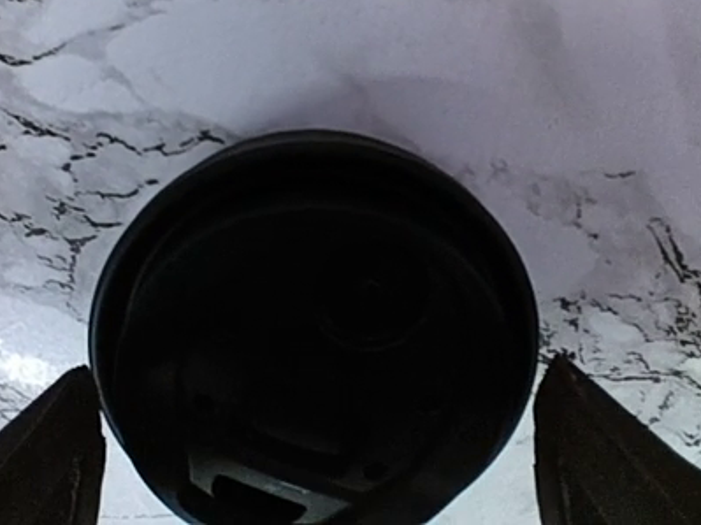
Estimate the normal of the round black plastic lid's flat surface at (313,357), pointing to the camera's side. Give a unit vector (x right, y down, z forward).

x=0.05, y=0.25, z=-0.97

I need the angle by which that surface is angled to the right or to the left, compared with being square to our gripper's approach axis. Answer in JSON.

{"direction": "left", "degrees": 1}

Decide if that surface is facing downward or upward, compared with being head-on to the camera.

down

